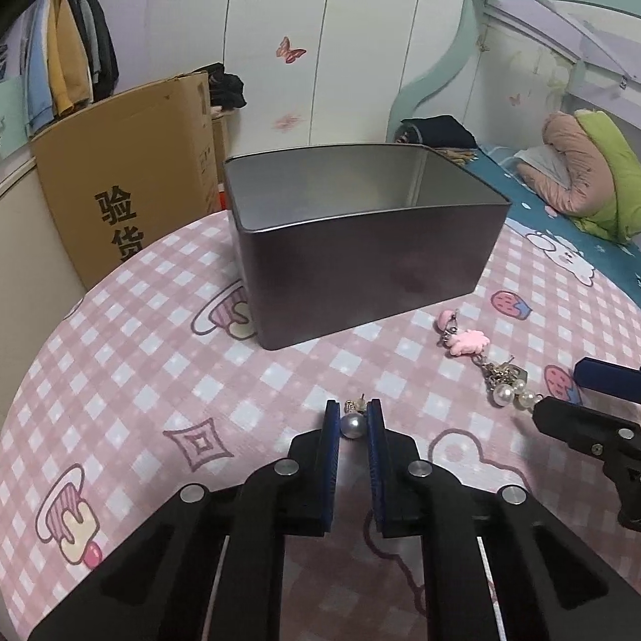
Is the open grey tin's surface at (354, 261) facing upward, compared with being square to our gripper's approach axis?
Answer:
no
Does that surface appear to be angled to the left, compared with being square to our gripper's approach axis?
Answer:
no
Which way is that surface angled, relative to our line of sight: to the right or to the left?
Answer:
to the right
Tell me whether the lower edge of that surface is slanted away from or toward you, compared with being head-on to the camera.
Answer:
away from me
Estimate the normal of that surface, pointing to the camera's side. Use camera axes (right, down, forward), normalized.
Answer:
x=0.35, y=0.71, z=-0.61
